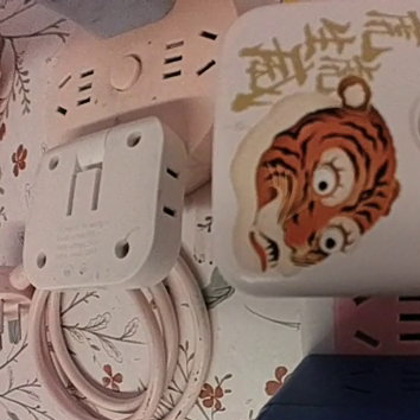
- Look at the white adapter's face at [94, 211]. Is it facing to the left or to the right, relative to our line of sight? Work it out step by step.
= Normal (right, down, forward): [-0.45, -0.27, -0.85]
Result: left
